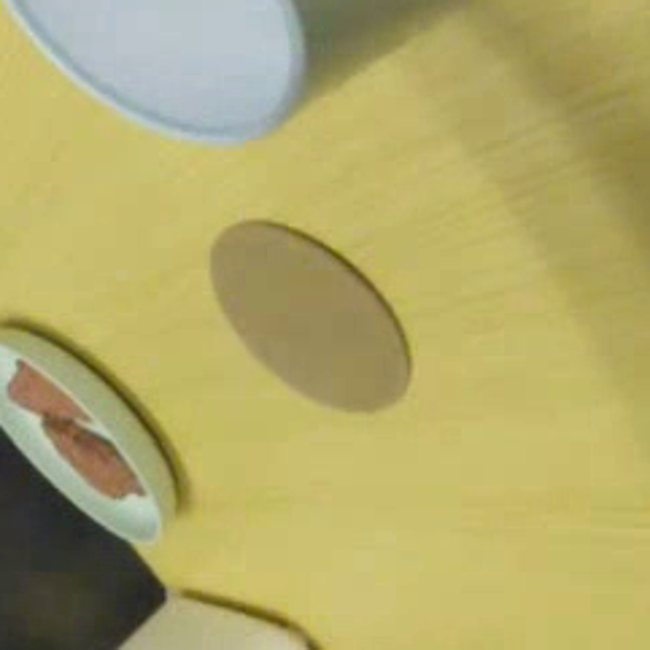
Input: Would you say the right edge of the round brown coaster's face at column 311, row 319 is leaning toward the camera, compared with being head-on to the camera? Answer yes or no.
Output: Yes
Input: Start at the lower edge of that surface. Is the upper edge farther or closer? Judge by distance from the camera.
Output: Closer
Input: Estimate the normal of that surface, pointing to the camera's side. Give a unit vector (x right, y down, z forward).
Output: x=-0.59, y=0.57, z=-0.57
